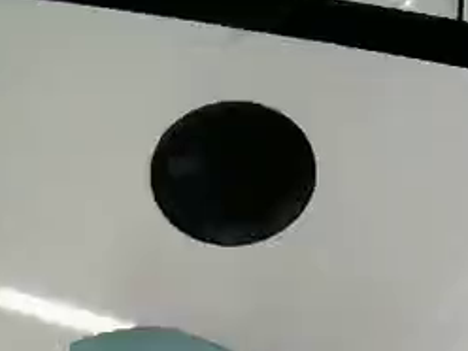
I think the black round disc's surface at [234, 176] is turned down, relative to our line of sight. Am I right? Nope.
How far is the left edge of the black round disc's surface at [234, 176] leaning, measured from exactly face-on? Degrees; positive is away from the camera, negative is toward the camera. 0
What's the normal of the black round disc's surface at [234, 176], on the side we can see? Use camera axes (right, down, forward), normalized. x=0.00, y=-0.65, z=-0.76
